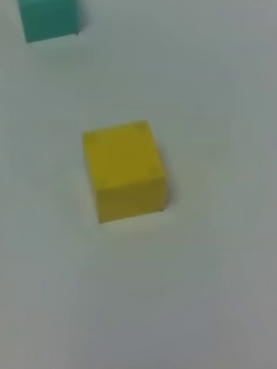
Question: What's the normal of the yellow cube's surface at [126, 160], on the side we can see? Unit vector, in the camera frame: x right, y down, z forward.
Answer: [-0.02, -0.55, -0.84]

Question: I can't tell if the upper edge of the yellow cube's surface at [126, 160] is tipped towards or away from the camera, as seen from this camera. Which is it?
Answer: Away from the camera.

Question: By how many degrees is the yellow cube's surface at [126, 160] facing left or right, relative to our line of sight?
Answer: 2 degrees left.

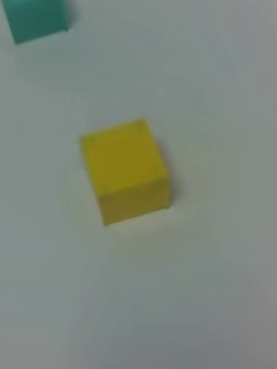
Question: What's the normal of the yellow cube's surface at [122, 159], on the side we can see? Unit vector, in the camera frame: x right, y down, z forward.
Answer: [-0.07, -0.52, -0.85]

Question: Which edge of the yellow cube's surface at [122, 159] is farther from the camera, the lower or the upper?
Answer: The upper edge.

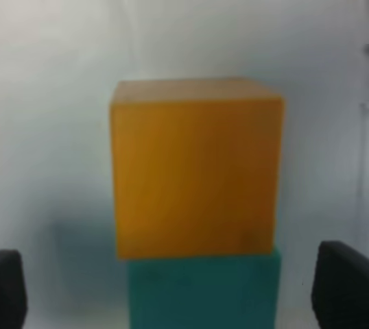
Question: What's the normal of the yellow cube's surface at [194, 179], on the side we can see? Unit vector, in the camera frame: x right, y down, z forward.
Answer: [0.15, 0.33, -0.93]

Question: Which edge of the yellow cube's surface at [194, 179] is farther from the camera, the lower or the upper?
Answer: The lower edge.

